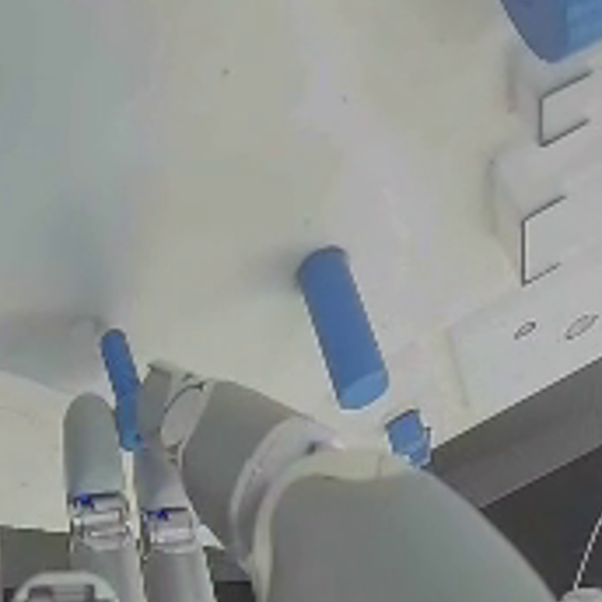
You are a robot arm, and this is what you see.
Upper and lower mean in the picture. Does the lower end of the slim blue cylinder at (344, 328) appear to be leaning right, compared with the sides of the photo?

yep

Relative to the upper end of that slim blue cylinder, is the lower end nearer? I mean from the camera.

yep

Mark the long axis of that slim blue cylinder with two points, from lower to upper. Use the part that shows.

(369, 404) and (317, 251)

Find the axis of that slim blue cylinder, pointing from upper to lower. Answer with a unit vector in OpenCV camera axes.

(0.31, 0.77, -0.57)

